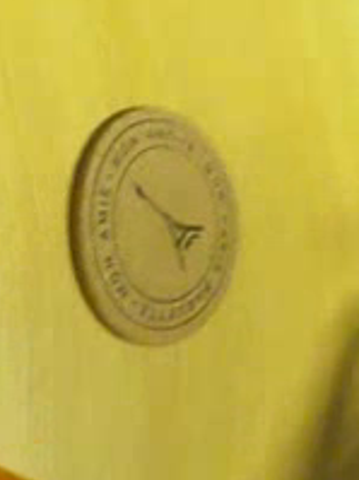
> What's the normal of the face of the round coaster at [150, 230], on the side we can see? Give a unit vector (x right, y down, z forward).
x=0.79, y=-0.08, z=-0.60
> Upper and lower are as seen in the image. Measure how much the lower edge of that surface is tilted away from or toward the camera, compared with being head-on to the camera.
Toward by 8°.
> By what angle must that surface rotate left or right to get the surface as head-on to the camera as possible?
Turn it left by 51°.
